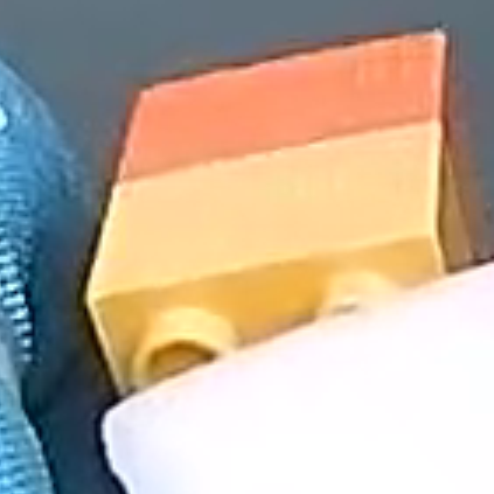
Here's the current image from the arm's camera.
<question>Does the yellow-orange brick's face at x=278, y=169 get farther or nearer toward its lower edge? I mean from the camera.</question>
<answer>Nearer.</answer>
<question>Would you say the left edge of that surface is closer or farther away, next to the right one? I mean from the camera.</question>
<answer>Farther away.</answer>
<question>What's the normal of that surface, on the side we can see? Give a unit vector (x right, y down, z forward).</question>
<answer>x=-0.26, y=-0.81, z=-0.53</answer>
